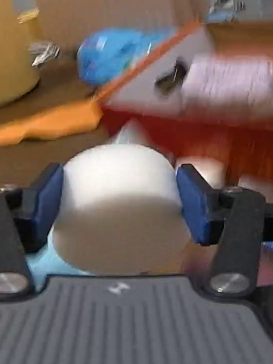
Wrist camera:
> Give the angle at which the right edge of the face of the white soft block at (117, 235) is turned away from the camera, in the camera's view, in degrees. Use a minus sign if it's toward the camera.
2
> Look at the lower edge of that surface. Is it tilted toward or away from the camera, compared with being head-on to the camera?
away
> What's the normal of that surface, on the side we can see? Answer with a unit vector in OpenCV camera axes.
(0.07, 0.58, -0.81)
